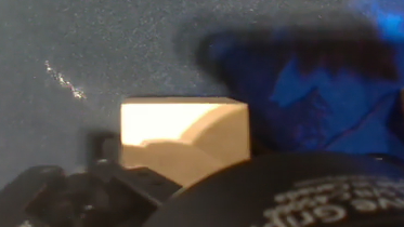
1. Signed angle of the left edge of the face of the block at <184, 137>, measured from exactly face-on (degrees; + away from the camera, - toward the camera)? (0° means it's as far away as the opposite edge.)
-5
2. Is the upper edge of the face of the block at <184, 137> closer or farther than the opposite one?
Closer.
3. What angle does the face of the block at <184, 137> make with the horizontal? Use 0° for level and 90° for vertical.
0°.
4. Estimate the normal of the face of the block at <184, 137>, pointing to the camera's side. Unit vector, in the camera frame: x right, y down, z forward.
x=0.12, y=0.11, z=-0.99
